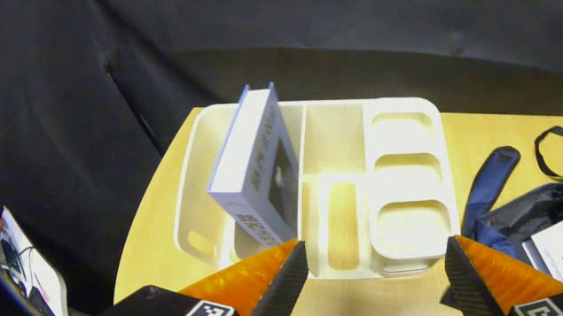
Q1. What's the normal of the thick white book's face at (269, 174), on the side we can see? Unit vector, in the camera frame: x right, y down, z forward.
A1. (0.95, -0.05, -0.31)

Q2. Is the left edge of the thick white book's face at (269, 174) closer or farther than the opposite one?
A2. closer

